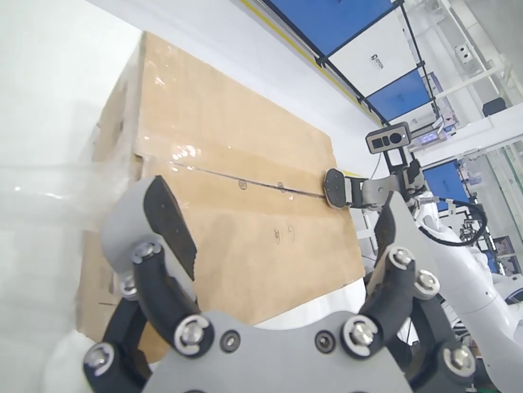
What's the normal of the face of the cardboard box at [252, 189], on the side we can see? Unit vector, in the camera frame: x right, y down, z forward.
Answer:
x=0.69, y=-0.24, z=-0.68
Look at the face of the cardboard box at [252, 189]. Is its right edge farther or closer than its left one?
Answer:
Farther.
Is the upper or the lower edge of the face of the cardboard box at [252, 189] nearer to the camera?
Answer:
Lower.
